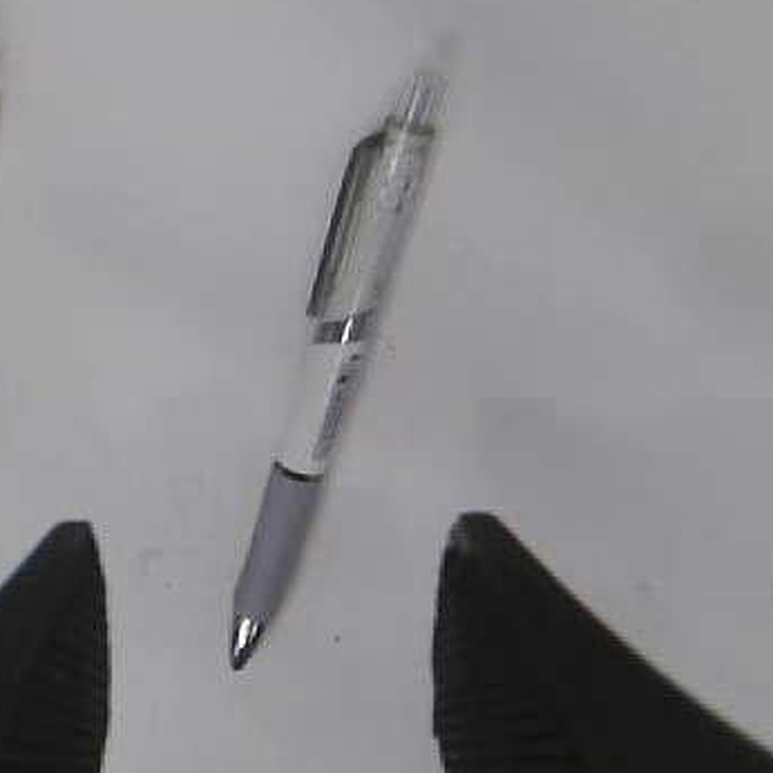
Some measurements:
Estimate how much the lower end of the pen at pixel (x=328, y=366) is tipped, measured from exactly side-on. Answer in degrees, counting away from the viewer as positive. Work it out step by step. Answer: Ends: lower (x=242, y=671); upper (x=413, y=68)
Axis, upper to lower (right, down, forward): [-0.28, 0.93, 0.26]
Result: 16
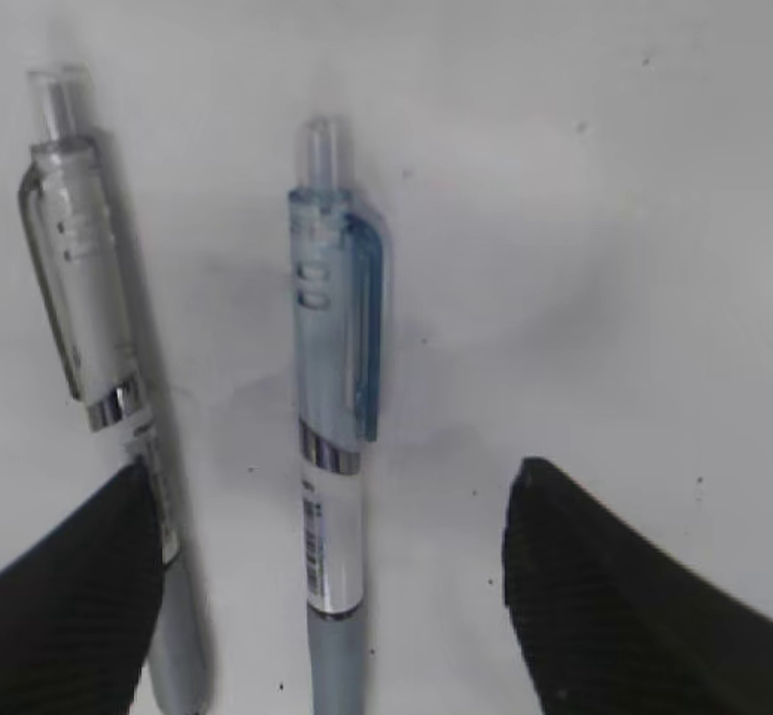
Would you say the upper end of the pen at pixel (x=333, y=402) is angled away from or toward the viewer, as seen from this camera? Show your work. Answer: Ends: upper (x=330, y=118); lower (x=336, y=714)
Axis, lower to upper (right, down, forward): [0.02, -0.93, -0.36]
Result: toward the viewer
